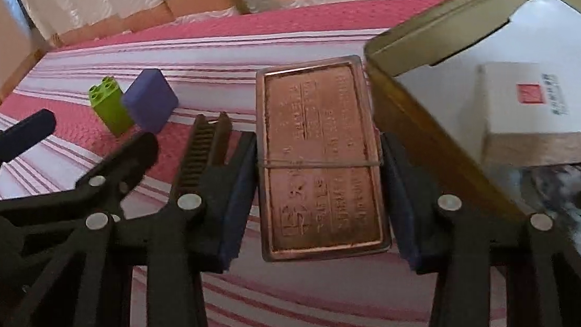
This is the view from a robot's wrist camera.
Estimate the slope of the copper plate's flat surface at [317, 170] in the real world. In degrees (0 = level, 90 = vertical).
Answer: 18°
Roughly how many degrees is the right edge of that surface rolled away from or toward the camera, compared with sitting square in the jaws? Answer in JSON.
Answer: {"direction": "toward", "degrees": 7}
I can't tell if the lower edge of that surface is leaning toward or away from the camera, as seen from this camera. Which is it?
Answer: Toward
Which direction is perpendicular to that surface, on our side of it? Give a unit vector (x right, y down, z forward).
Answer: x=-0.18, y=-0.30, z=-0.94
